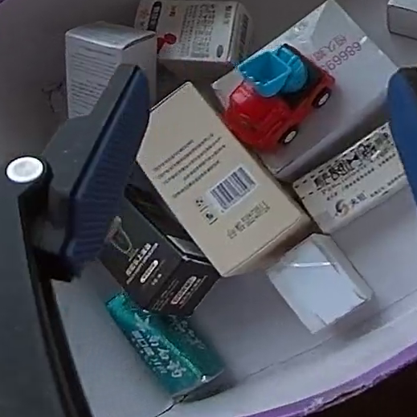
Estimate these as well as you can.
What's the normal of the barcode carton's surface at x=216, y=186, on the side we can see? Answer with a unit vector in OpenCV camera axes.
[-0.34, -0.07, -0.94]
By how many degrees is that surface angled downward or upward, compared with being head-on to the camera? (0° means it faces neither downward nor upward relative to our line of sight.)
7° up.
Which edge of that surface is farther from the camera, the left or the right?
Left.
